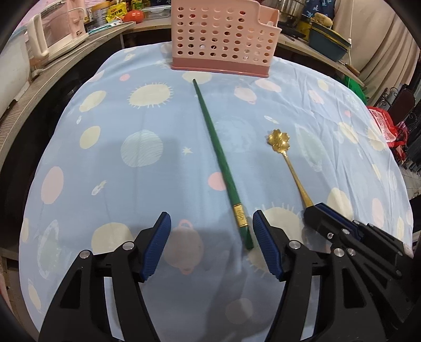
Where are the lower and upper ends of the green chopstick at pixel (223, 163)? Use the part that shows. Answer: (250, 249) and (193, 79)
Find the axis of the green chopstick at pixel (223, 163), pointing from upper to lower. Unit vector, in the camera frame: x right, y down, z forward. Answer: x=0.25, y=0.86, z=-0.45
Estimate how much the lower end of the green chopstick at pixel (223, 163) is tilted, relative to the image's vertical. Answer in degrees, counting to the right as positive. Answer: 18
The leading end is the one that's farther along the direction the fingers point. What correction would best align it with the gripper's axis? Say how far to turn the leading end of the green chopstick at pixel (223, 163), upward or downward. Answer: Turn it 47° down
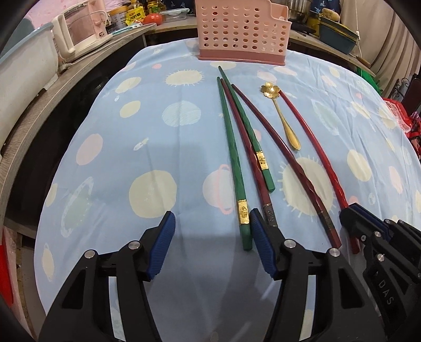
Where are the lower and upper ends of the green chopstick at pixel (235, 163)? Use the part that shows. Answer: (247, 250) and (217, 77)
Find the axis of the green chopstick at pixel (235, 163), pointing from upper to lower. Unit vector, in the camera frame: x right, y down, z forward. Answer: x=0.07, y=0.87, z=-0.50
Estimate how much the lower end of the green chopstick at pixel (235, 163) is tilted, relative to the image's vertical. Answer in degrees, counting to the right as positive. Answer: 10
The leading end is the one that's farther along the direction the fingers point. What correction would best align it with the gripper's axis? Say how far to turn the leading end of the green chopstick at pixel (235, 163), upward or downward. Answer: Turn it 45° down
